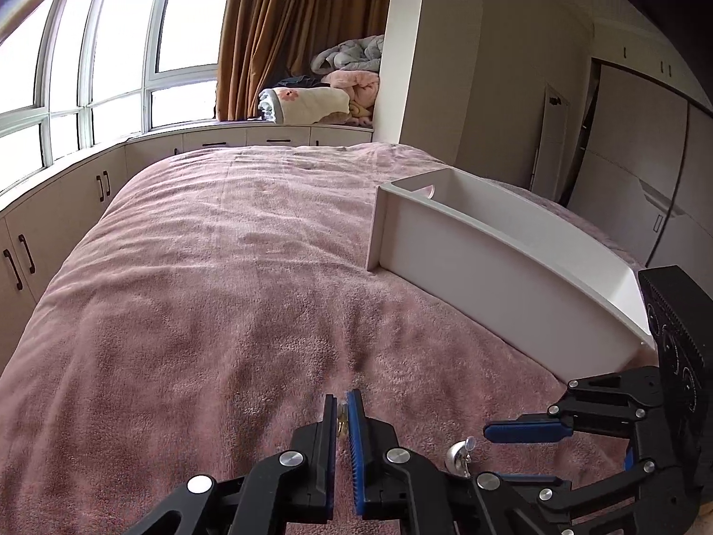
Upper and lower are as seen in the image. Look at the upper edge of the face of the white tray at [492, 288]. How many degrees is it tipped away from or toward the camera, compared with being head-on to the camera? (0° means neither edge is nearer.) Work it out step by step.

Normal (right, down, forward): (-0.64, 0.46, -0.61)
Result: toward by 31°

